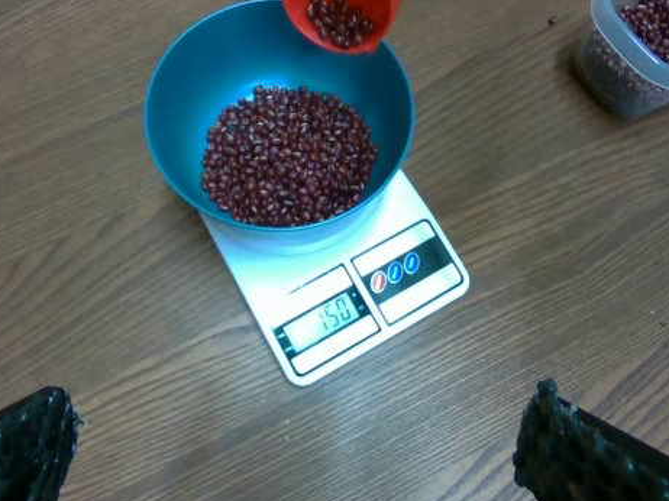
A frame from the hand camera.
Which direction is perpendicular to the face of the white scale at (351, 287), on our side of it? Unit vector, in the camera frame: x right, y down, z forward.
x=0.11, y=-0.22, z=-0.97
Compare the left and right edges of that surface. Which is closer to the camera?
left
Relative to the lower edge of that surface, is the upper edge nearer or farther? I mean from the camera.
farther
